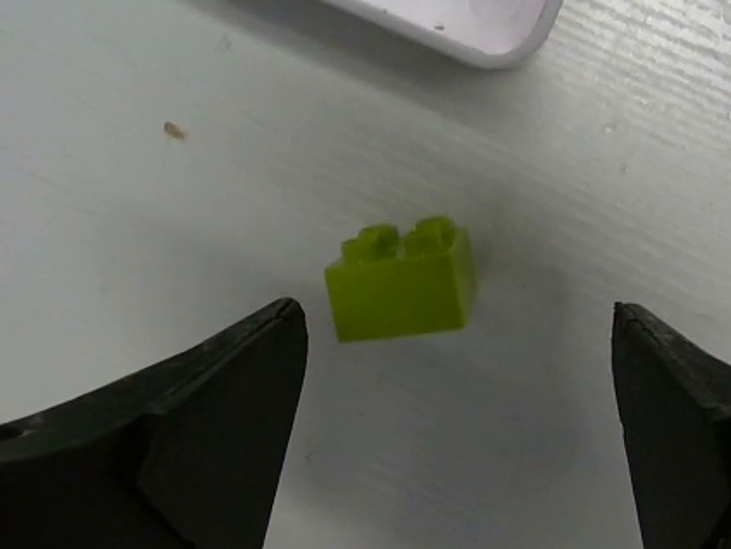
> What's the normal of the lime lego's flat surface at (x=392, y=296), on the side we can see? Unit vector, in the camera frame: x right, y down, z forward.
[-0.26, 0.24, -0.93]
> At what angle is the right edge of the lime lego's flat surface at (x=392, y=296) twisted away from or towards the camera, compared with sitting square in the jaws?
towards the camera by 5 degrees
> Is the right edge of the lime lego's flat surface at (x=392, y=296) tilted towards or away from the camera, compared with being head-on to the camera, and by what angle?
towards the camera by 13 degrees
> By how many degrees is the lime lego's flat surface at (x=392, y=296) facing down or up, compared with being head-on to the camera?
down by 16 degrees
